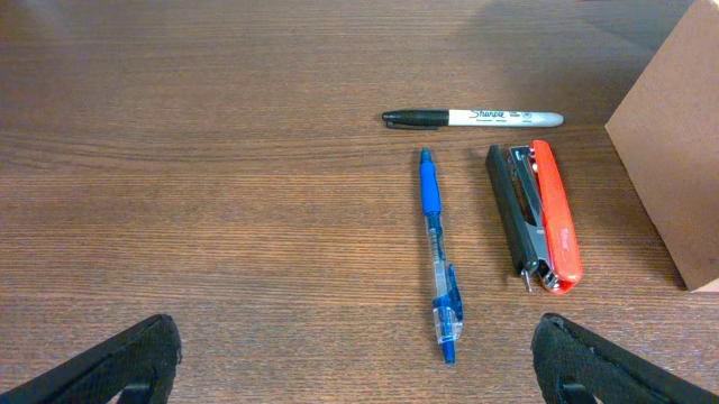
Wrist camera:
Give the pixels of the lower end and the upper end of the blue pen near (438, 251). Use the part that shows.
(454, 362) and (423, 148)

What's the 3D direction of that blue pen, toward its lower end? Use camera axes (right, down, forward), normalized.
x=0.02, y=0.84, z=-0.54

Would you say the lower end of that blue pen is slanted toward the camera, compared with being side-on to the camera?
Yes

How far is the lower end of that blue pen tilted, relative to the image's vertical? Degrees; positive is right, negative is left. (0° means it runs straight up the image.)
8

